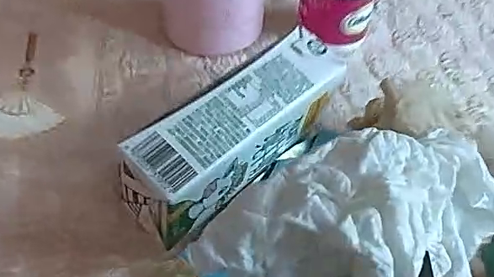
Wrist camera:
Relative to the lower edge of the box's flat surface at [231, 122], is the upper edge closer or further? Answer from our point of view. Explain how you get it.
Normal (right, down, forward): (0.21, -0.54, -0.81)
Result: further
